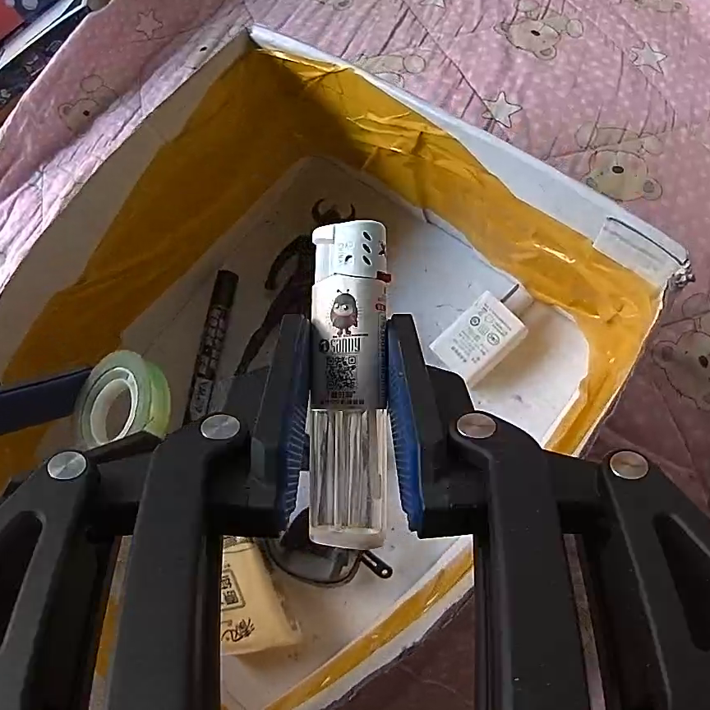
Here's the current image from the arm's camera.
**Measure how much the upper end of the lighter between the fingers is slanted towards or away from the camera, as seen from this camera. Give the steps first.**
Ends: upper 352,220; lower 348,548
Axis, lower to upper (right, down, forward): x=0.01, y=-1.00, z=-0.01
Result: 5° towards

